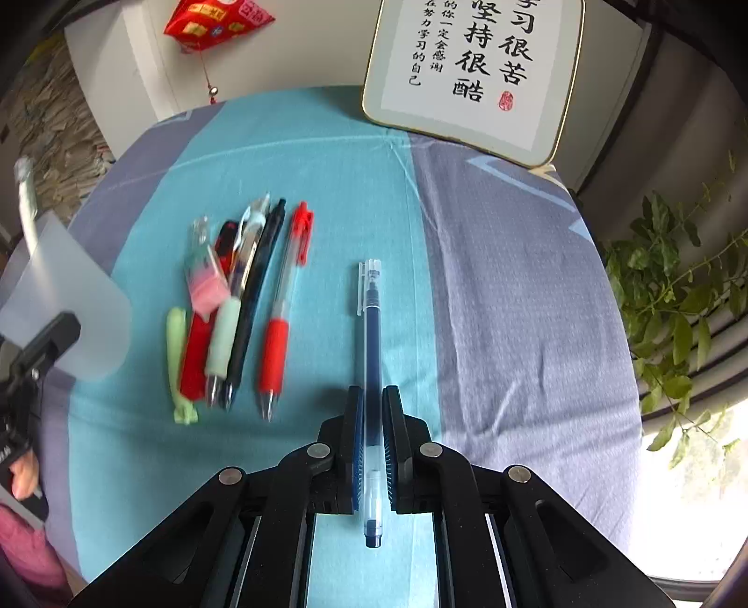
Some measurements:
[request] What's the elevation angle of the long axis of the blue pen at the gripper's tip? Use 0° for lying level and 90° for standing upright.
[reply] 0°.
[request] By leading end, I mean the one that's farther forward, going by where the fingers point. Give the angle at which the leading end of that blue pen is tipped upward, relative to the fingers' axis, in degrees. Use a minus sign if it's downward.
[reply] 50
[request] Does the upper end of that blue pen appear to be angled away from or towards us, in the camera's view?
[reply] Away from us.
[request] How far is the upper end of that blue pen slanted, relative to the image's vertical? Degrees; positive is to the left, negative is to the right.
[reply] 1
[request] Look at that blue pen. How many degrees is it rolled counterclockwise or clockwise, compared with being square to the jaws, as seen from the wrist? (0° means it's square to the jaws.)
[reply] Counterclockwise by 2°.
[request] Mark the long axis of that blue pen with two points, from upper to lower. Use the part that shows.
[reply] (369, 259) and (375, 547)
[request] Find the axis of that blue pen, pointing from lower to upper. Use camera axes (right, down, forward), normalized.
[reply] (-0.02, -0.88, 0.47)
